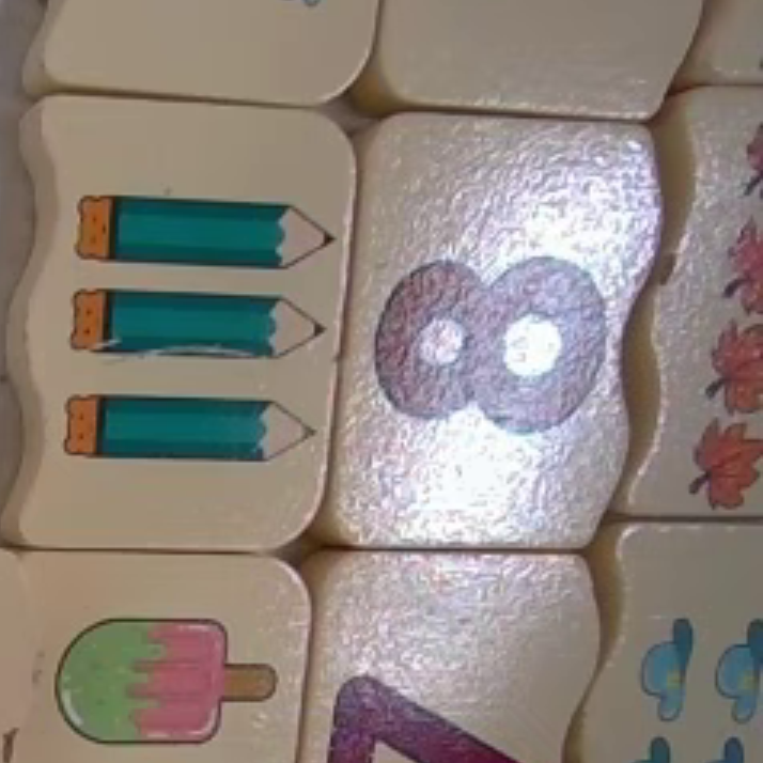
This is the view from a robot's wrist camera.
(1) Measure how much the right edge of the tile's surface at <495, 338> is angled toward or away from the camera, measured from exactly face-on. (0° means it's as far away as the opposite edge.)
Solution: 36° away from the camera
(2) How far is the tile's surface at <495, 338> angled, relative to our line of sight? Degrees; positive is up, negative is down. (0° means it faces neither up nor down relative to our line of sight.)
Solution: 4
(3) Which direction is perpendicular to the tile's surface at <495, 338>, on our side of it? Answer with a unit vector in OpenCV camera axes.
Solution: (0.54, -0.03, -0.84)
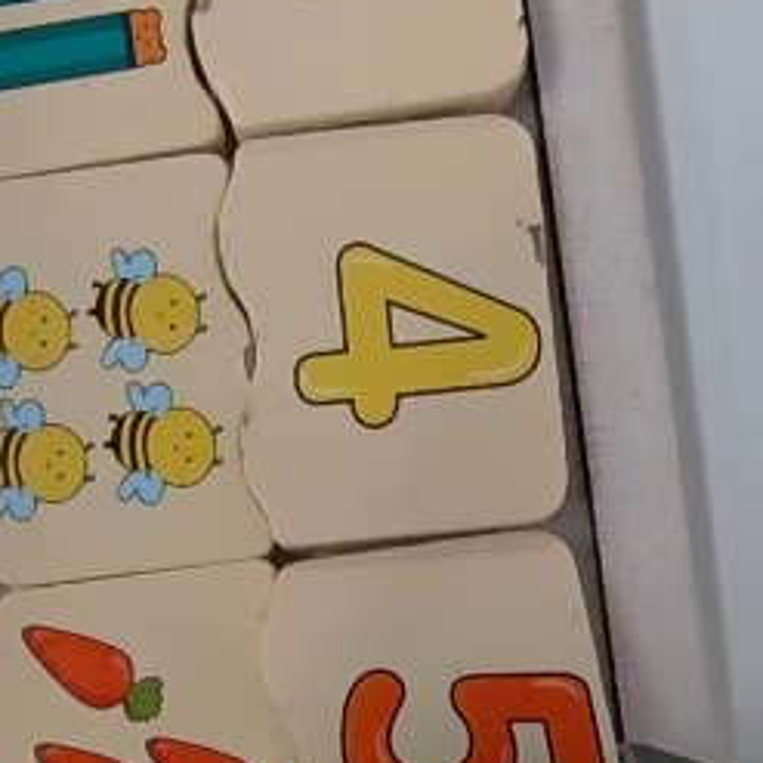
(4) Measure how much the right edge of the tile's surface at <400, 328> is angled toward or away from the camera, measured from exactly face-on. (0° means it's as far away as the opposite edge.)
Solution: 1° toward the camera
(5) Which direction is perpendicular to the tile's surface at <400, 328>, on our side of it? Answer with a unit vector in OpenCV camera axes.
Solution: (-0.04, -0.27, -0.96)
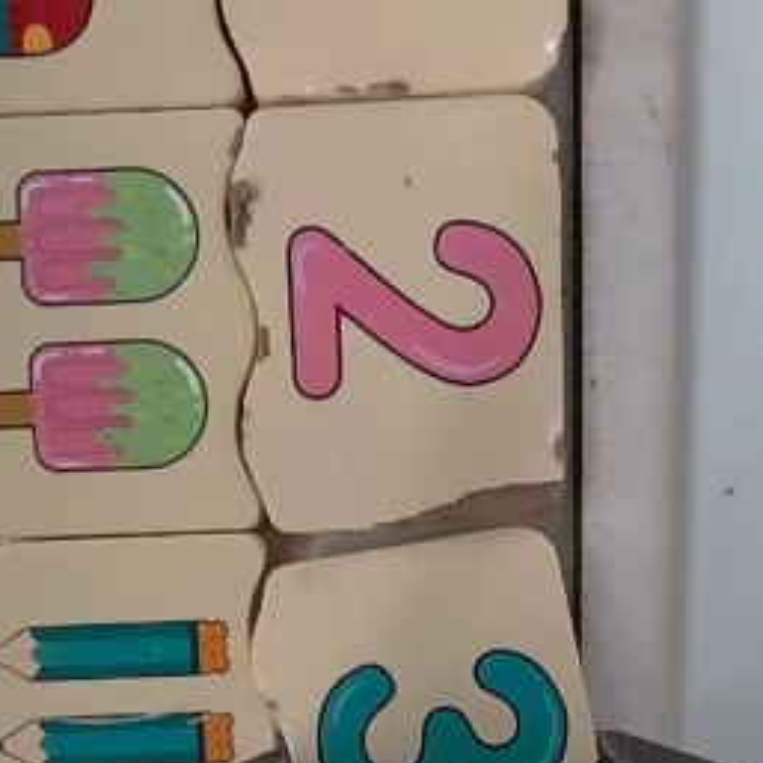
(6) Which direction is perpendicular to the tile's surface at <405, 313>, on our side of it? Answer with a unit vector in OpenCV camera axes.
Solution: (0.03, -0.12, -0.99)
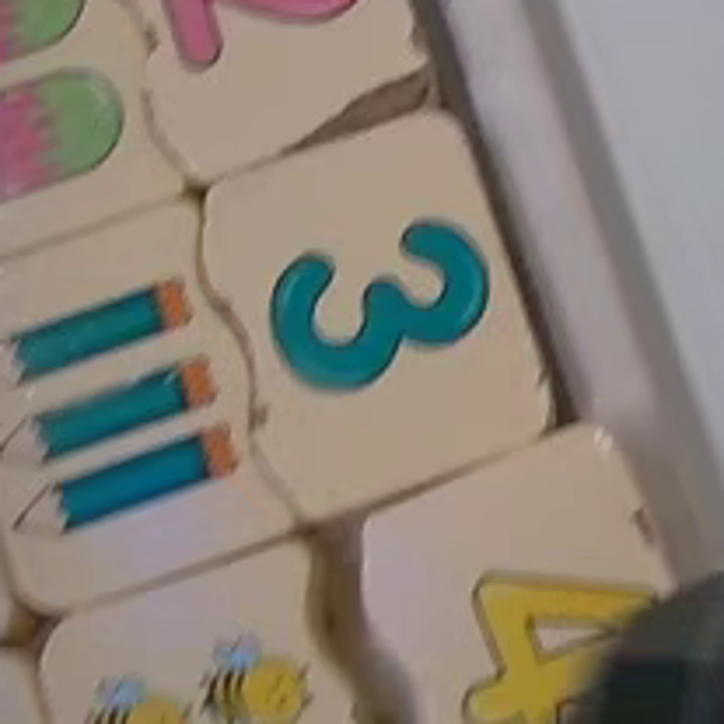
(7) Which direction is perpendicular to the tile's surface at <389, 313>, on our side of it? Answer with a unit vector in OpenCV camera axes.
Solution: (-0.31, -0.26, -0.91)
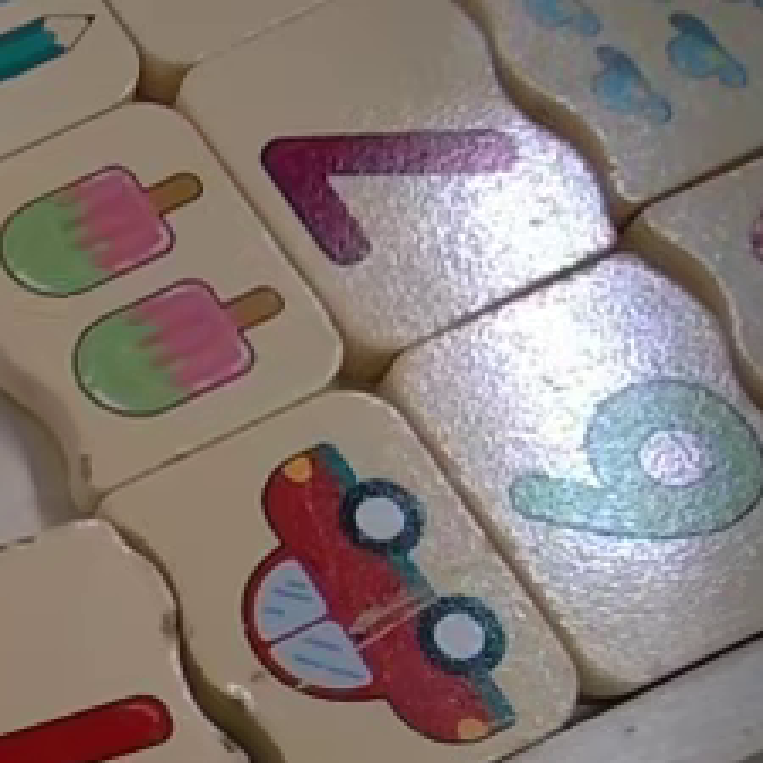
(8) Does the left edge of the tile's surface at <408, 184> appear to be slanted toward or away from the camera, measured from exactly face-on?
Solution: toward the camera
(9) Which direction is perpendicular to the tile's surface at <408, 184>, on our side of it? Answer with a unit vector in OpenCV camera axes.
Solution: (0.31, -0.52, -0.80)
